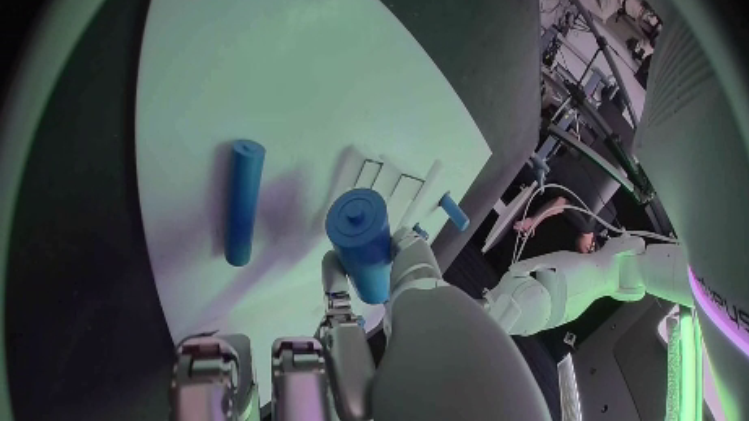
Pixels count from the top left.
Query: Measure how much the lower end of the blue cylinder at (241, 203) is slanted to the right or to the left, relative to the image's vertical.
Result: 8° left
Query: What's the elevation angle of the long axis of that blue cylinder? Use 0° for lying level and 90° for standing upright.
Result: 3°
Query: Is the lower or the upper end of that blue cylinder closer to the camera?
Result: upper
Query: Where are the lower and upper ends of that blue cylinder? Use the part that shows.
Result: (235, 265) and (252, 140)
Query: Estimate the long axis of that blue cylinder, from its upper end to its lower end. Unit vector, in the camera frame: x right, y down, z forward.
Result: x=-0.50, y=0.77, z=0.40
